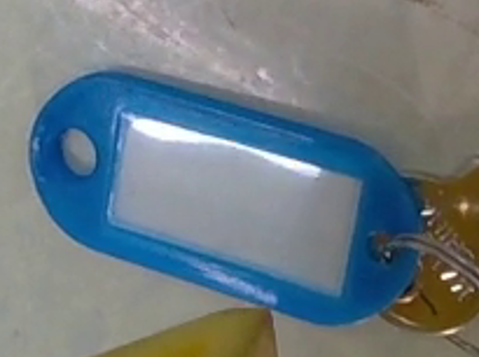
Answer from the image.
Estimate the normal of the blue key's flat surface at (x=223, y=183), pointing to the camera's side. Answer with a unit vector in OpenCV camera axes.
(-0.38, 0.38, -0.84)
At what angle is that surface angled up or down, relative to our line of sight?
25 degrees down
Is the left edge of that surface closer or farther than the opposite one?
Farther
